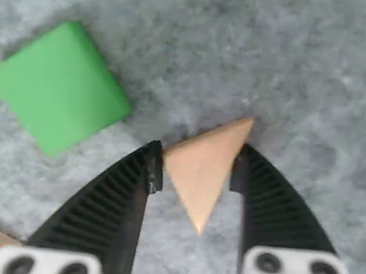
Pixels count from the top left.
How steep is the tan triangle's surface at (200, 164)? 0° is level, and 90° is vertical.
6 deg.
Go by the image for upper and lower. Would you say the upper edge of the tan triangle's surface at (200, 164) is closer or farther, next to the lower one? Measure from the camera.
Closer.
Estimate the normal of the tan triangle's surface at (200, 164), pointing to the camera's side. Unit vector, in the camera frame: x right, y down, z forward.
[-0.01, 0.44, -0.90]
